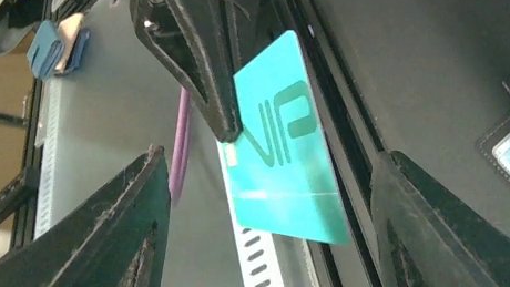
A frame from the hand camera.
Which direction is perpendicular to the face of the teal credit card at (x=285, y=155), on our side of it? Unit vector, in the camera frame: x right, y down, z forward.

(-0.90, 0.15, -0.42)

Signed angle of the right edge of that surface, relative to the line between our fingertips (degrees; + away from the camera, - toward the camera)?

-62

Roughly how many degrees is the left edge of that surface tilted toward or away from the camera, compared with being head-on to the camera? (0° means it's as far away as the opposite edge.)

61° away

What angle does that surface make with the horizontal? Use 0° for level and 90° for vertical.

30°

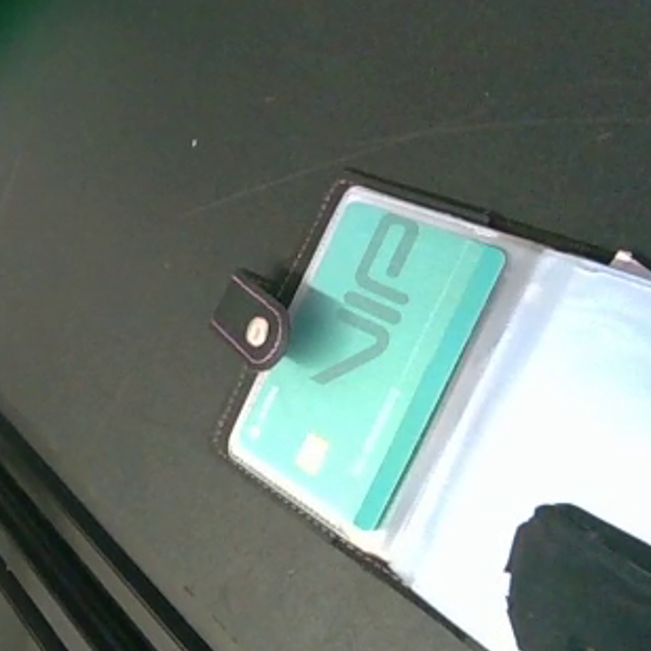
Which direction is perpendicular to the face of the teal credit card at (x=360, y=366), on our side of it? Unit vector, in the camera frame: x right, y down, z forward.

(-0.52, -0.20, -0.83)

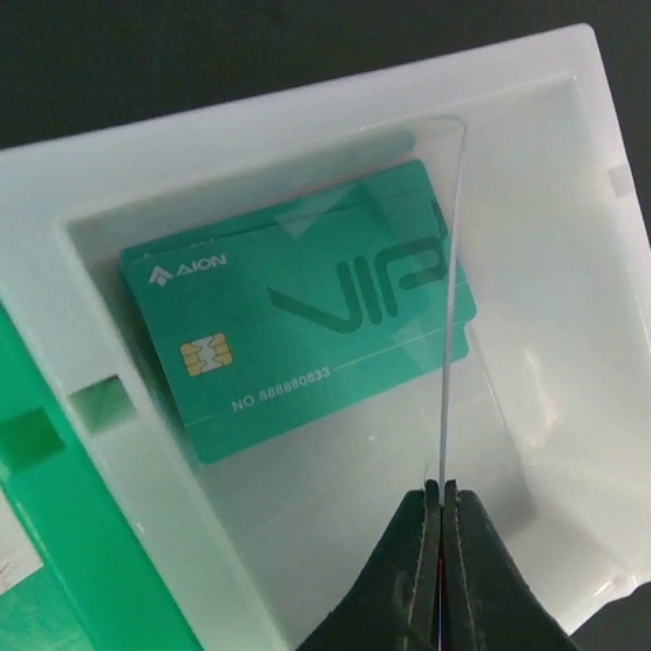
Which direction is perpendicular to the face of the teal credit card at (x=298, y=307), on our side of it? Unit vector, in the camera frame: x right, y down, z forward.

(0.30, 0.04, -0.95)

